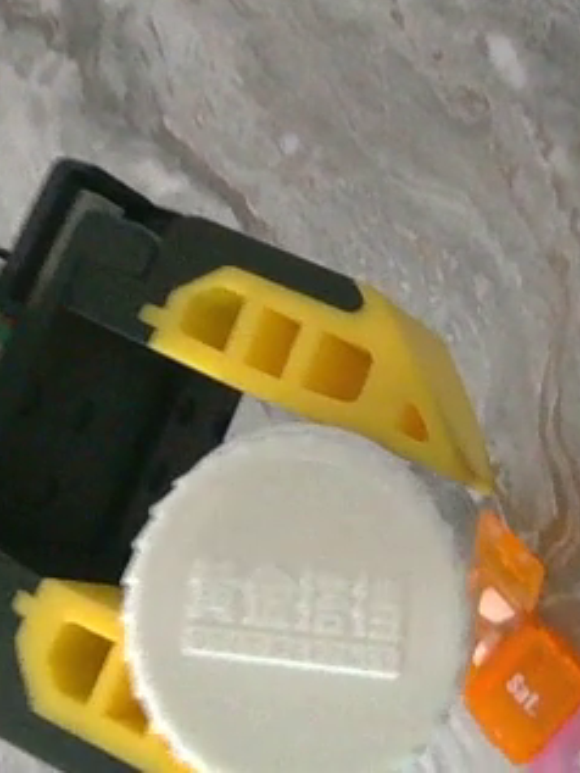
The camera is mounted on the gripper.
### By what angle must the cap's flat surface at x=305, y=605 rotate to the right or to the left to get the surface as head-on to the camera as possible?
0 degrees

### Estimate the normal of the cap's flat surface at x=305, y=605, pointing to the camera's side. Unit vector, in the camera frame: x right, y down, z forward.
x=-0.02, y=-0.07, z=-1.00

